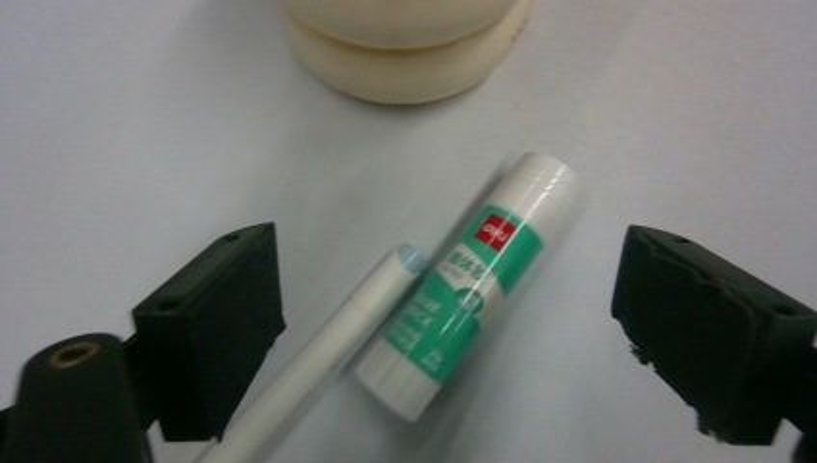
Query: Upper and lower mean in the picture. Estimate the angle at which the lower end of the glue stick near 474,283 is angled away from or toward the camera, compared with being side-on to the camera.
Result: 13° toward
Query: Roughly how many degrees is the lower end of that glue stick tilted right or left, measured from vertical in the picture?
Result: 38° left
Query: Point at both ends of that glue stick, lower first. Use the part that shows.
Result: 382,401 and 565,165
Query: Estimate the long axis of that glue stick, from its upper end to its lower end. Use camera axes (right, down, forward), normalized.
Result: [-0.63, 0.75, -0.19]
